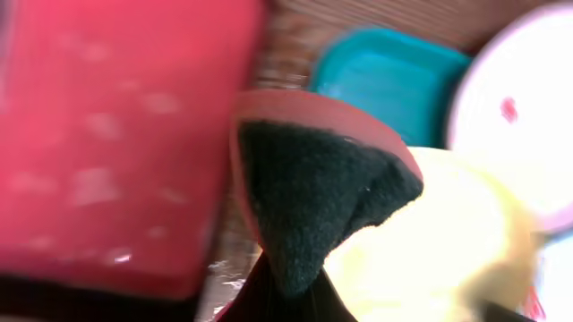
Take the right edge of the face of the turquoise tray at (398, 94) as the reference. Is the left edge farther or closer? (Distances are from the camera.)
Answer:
Closer
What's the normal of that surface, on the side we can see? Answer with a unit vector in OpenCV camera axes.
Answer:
[0.14, 0.13, -0.98]
